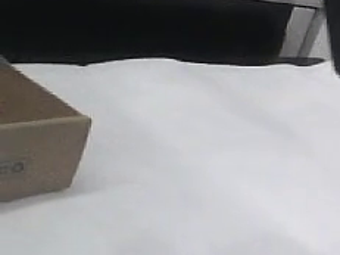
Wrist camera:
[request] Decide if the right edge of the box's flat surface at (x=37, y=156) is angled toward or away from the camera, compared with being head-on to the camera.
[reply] away from the camera
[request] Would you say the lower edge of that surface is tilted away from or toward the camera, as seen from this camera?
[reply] away from the camera
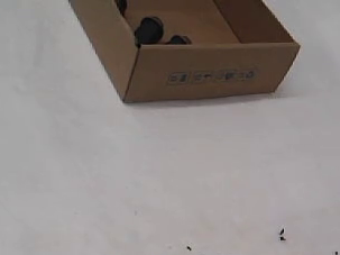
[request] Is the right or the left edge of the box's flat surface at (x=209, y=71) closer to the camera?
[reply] the left edge
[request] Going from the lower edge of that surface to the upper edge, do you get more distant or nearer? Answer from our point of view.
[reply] nearer
